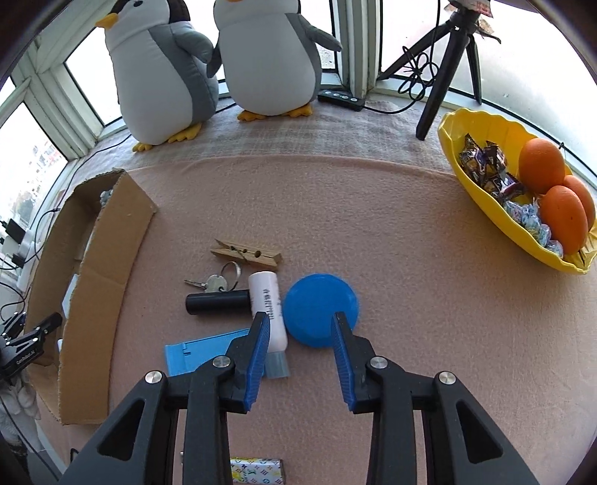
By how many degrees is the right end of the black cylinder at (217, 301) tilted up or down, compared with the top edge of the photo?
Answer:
6 degrees up
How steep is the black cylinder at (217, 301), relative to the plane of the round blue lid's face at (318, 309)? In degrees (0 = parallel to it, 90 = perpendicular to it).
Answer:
0 degrees
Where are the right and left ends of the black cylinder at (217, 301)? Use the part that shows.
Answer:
(249, 297) and (185, 304)
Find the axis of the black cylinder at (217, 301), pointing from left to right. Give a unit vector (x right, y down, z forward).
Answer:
[0.99, -0.16, -0.06]
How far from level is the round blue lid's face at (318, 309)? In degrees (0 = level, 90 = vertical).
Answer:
1 degree
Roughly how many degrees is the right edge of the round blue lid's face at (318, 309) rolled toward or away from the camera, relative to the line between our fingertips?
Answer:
7 degrees toward
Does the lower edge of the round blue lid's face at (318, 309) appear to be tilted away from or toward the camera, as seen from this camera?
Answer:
toward
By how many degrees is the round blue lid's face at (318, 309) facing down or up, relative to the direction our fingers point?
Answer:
38 degrees up
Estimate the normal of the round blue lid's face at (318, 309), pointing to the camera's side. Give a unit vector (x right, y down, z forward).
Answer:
[-0.12, -0.46, -0.88]
